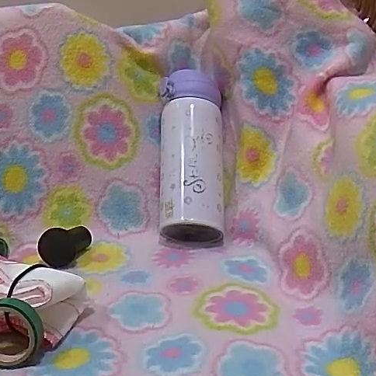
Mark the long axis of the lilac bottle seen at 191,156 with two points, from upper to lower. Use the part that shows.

189,68 and 191,245

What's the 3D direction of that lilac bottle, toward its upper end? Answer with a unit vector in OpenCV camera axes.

(0.02, -0.91, 0.41)

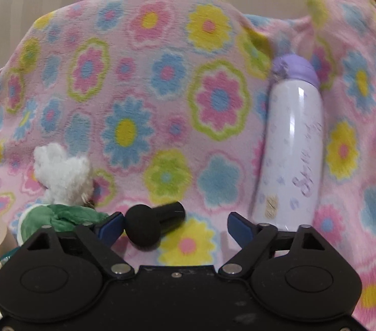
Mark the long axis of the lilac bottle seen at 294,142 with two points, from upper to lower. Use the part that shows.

293,53 and 278,229

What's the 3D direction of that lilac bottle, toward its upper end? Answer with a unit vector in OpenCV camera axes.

(0.25, -0.96, 0.13)

